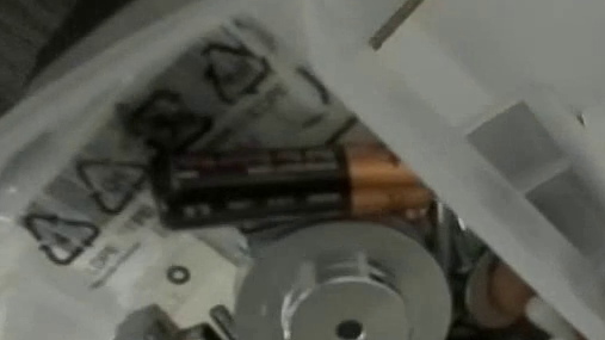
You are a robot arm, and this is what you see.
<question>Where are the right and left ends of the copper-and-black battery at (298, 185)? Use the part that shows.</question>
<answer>(429, 179) and (154, 192)</answer>
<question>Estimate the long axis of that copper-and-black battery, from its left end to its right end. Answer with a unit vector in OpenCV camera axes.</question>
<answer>[1.00, -0.08, 0.01]</answer>
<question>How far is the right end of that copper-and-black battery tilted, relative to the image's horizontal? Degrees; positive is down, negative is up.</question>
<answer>-3</answer>
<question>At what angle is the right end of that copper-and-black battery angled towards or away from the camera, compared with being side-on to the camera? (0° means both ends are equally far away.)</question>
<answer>away from the camera by 1°</answer>
